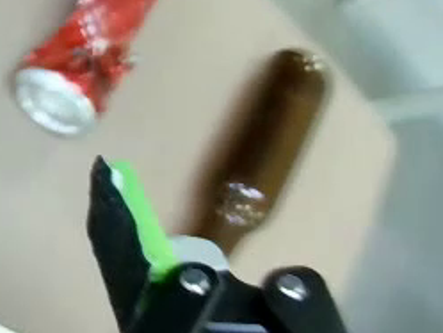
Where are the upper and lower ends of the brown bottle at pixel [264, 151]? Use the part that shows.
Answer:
[310, 53] and [212, 246]
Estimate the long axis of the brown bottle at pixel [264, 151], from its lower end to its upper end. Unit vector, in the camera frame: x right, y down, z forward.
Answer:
[0.46, -0.83, 0.32]
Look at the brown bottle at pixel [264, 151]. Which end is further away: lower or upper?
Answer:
Upper.
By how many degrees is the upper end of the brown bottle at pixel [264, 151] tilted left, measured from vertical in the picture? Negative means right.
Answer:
-27
